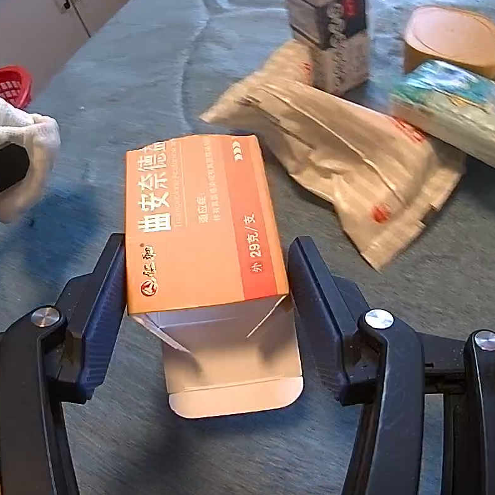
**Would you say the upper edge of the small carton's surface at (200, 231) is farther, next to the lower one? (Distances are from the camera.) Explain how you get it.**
Normal (right, down, forward): x=-0.04, y=-0.35, z=-0.94
Result: Yes.

